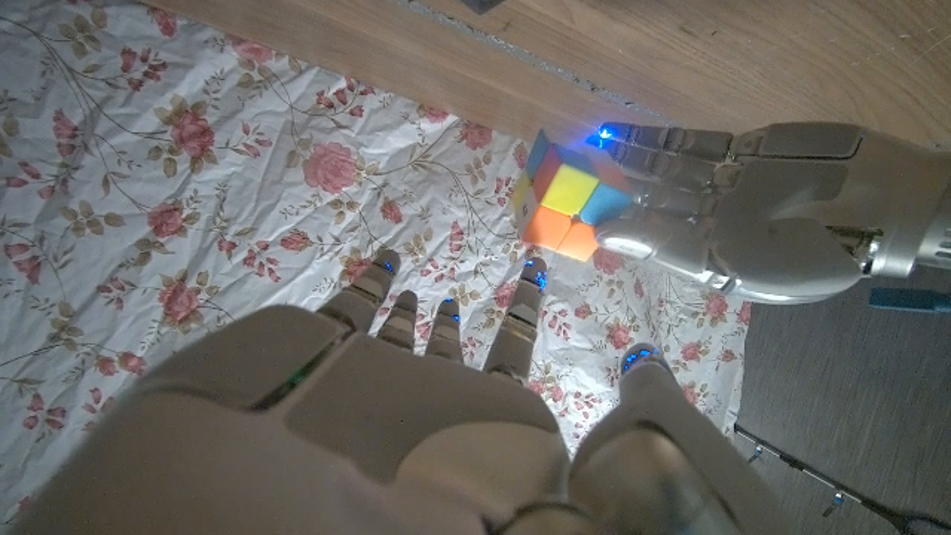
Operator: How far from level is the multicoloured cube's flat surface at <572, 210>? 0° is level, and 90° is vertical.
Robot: 59 degrees
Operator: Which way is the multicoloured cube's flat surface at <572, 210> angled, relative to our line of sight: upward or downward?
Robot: down
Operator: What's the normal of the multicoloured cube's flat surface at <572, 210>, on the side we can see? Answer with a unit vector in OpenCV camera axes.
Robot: (0.03, 0.60, -0.80)
